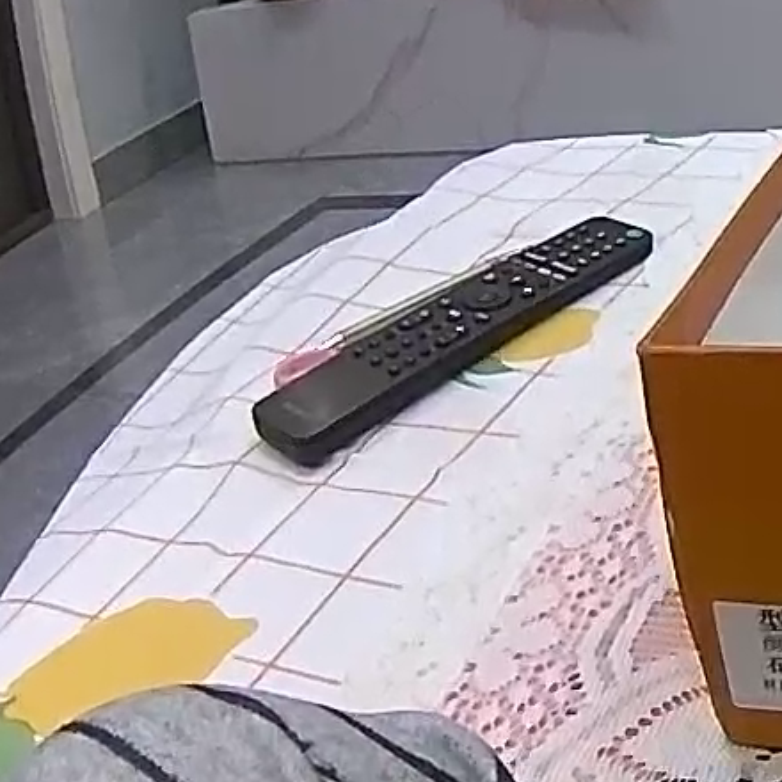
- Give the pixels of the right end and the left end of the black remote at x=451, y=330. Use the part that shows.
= x=645, y=223 and x=263, y=444
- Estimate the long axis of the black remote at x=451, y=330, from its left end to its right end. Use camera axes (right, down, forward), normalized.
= [0.76, -0.43, 0.49]
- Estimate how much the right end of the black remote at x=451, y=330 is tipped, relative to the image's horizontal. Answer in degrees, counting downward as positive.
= -30
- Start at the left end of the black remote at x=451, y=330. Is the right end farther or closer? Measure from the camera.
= farther
